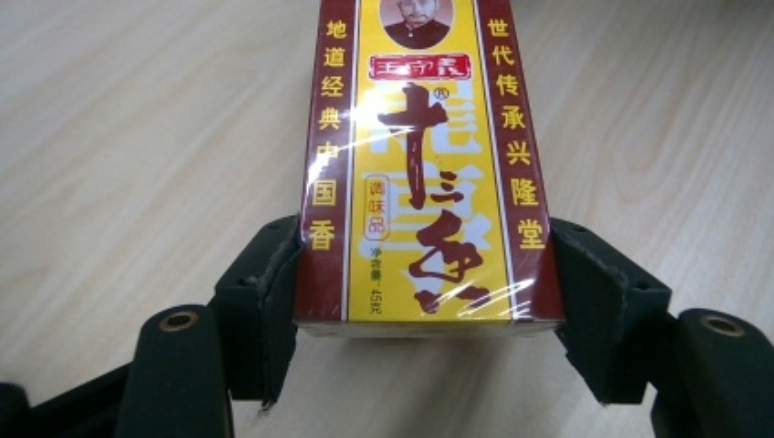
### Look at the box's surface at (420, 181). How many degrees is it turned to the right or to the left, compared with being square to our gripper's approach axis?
left by 1°

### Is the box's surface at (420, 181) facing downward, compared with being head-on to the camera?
nope

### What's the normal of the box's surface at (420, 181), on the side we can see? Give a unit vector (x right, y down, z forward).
x=-0.02, y=-0.34, z=-0.94

